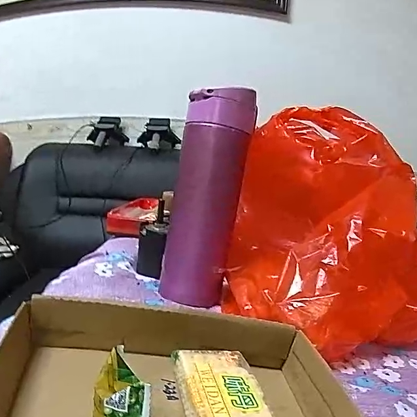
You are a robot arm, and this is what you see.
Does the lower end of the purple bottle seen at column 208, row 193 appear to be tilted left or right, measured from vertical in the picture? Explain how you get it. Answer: Ends: lower column 187, row 304; upper column 228, row 84
Result: Left
